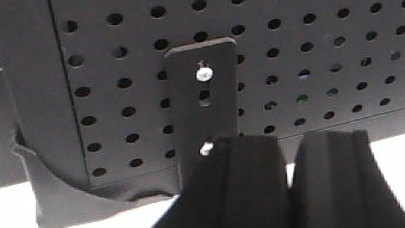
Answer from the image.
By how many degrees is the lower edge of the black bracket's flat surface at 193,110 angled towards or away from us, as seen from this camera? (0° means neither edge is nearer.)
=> away from us by 43°
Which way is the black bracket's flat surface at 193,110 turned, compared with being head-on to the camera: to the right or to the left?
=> to the right
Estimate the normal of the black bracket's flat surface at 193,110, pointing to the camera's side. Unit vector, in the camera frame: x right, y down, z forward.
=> (0.24, 0.67, -0.70)
